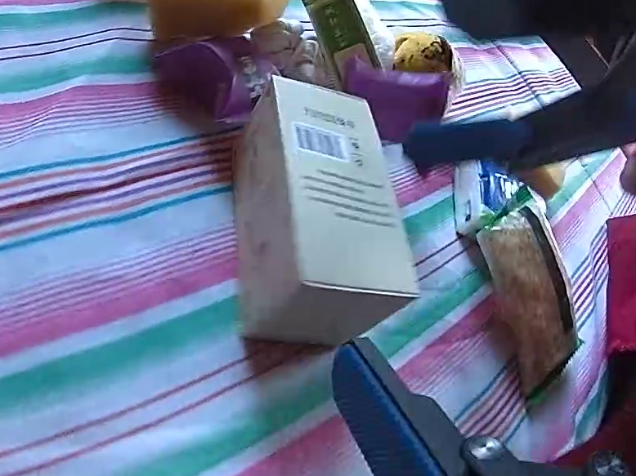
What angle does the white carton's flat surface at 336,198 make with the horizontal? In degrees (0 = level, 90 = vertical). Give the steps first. Normal (right, down, forward): (0.46, -0.48, -0.75)
Up: (0.52, -0.46, -0.72)
Result: 4°
